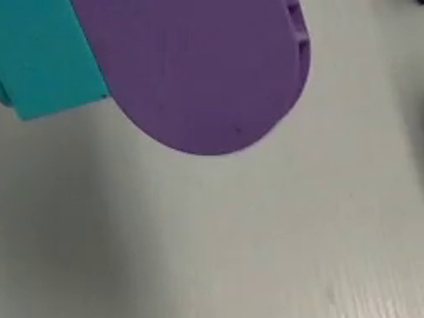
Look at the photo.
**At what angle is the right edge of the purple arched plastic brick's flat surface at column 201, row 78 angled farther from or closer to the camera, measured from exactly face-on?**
Closer by 11 degrees

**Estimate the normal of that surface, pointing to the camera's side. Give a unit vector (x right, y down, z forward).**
[-0.19, 0.18, -0.97]

